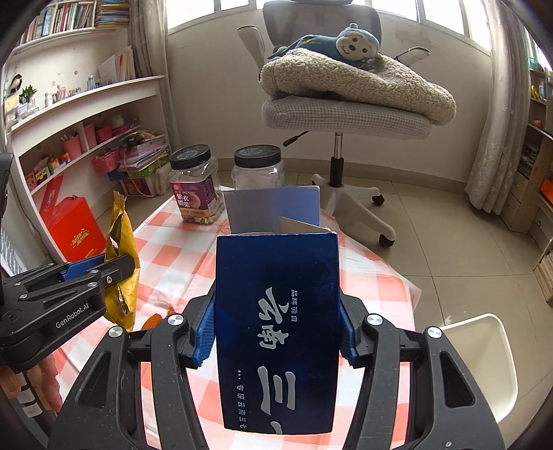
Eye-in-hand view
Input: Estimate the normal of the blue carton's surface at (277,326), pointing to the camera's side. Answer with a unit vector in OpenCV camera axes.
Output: (-0.08, -0.29, -0.95)
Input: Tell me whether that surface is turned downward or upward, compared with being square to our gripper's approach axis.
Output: Upward.
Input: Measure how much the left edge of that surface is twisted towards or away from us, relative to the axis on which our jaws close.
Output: 5 degrees away from us.
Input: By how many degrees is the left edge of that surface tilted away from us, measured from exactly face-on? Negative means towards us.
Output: 5
